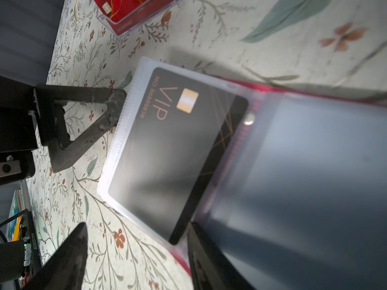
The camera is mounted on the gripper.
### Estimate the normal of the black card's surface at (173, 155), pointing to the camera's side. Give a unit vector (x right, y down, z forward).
[-0.17, 0.05, -0.98]

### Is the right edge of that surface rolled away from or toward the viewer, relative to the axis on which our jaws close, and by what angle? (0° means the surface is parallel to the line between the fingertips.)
Toward by 28°

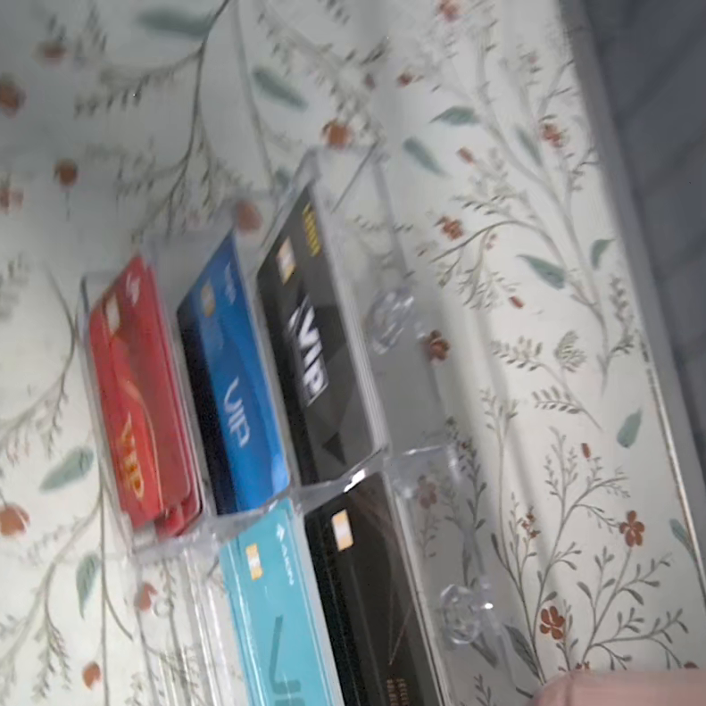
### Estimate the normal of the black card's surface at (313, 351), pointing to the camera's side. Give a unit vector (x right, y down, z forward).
[-0.85, -0.01, -0.52]

